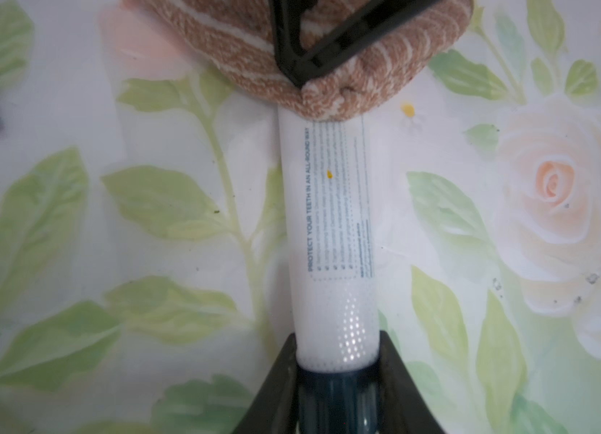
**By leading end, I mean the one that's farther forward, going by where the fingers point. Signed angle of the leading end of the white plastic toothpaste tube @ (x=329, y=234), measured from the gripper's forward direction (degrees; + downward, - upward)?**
-46

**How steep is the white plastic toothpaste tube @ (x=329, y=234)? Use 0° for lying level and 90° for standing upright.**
6 deg

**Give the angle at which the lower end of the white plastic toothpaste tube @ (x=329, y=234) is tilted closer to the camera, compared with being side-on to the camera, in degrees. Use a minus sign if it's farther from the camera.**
15

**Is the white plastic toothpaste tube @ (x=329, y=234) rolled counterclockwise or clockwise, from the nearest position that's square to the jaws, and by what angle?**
6 deg counterclockwise

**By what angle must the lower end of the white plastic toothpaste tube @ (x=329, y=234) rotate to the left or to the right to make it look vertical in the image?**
Turn it 4 deg to the left

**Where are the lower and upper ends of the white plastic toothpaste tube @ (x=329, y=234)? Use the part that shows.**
(x=337, y=373) and (x=321, y=105)

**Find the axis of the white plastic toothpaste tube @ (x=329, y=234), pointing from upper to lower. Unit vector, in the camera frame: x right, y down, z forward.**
x=0.03, y=0.96, z=-0.28

